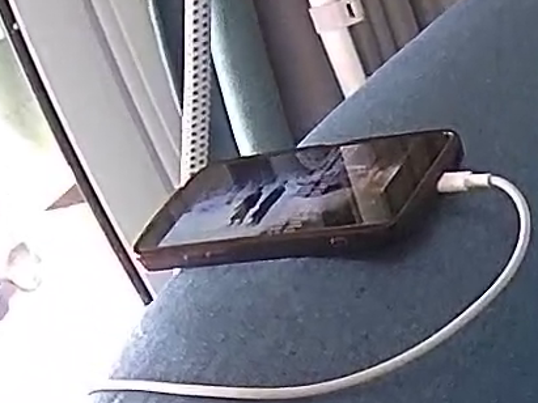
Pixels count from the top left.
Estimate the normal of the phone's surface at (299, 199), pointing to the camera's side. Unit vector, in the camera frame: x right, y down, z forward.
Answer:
x=-0.40, y=-0.81, z=-0.43
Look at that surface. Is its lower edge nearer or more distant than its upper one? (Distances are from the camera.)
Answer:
nearer
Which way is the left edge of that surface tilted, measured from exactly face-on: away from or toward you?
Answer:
away
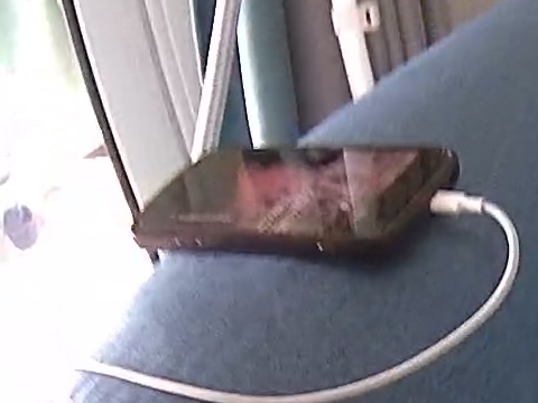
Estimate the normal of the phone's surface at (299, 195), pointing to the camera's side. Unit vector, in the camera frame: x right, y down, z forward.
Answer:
x=-0.30, y=-0.83, z=-0.46
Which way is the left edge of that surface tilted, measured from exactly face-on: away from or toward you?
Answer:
away
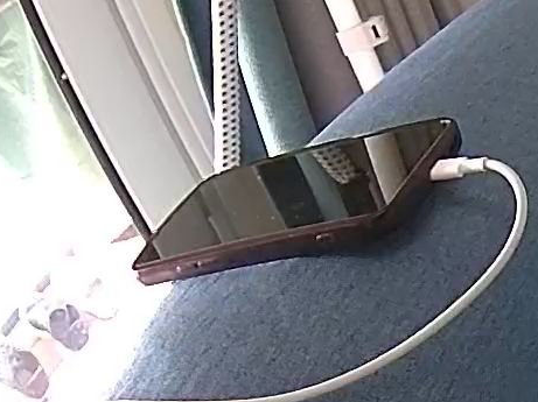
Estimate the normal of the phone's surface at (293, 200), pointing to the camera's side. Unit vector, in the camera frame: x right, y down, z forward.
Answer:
x=-0.47, y=-0.80, z=-0.37
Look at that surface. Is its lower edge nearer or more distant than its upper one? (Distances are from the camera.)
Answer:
nearer
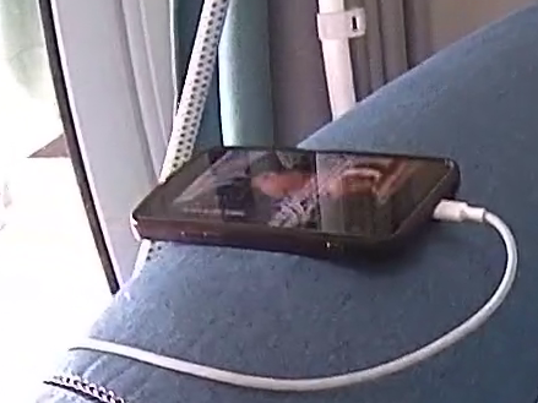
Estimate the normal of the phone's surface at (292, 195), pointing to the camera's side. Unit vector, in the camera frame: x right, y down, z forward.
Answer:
x=-0.21, y=-0.86, z=-0.46
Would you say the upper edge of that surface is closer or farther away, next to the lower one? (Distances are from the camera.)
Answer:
farther away
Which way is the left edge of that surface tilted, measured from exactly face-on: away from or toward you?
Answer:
away
